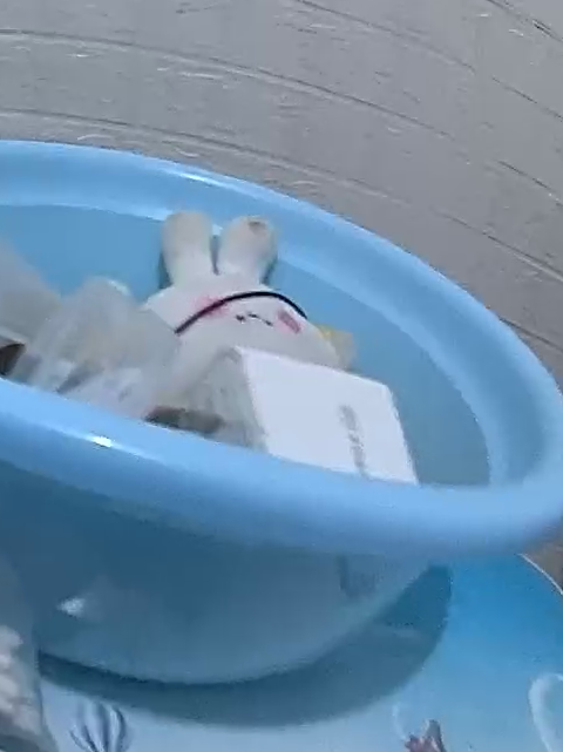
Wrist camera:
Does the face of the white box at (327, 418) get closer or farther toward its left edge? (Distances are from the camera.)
closer

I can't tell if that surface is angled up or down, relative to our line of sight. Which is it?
up

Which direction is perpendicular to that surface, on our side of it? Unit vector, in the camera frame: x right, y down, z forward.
(0.57, -0.56, -0.60)

